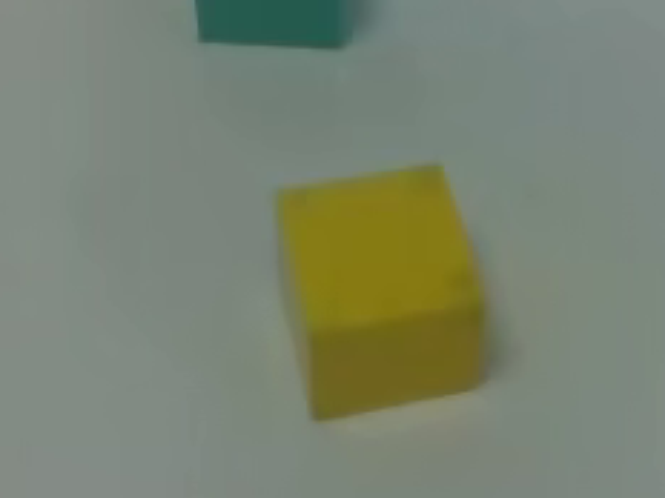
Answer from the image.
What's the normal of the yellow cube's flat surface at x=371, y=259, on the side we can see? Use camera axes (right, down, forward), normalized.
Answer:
x=0.03, y=-0.59, z=-0.80
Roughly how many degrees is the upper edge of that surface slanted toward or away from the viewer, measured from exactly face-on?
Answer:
Away from the viewer by 36°
